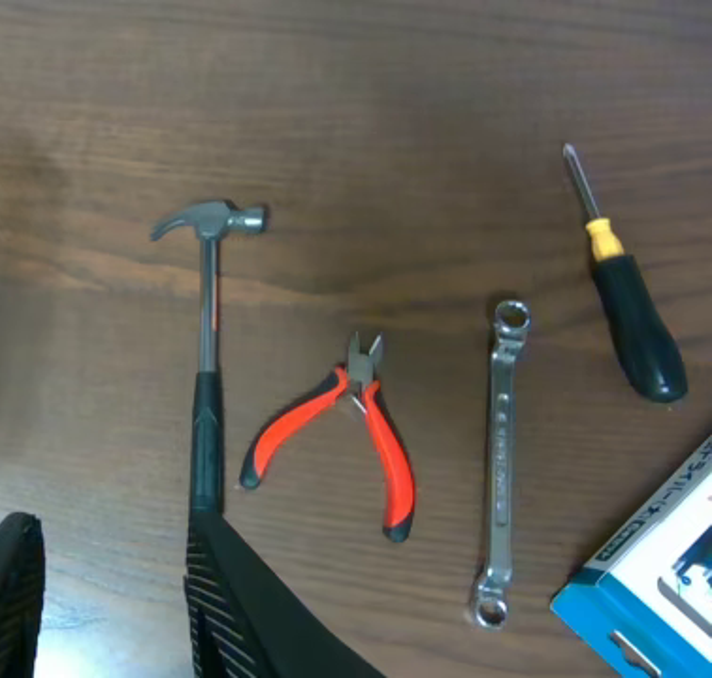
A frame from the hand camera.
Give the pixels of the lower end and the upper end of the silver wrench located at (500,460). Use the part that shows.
(494,630) and (506,300)
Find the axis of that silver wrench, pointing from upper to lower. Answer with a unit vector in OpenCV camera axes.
x=-0.08, y=0.95, z=-0.29
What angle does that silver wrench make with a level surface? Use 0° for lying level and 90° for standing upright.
0°
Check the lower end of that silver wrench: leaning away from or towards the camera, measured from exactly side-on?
towards the camera
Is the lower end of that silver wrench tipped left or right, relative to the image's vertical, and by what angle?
2° left
